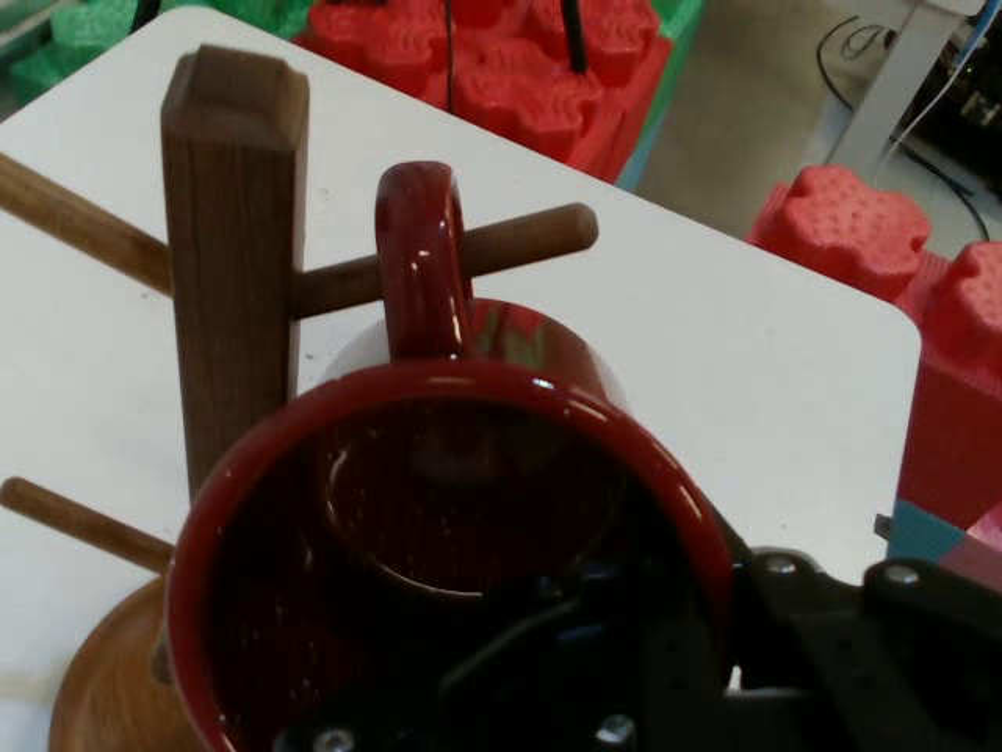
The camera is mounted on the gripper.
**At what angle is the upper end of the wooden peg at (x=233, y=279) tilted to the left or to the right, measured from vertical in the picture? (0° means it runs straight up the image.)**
to the right by 2 deg

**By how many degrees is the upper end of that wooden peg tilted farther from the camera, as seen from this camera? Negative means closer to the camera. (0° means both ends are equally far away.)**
-51

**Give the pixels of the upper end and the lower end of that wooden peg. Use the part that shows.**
(x=242, y=50) and (x=223, y=497)

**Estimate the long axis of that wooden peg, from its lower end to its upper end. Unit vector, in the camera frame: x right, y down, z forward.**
x=0.24, y=-0.60, z=-0.76

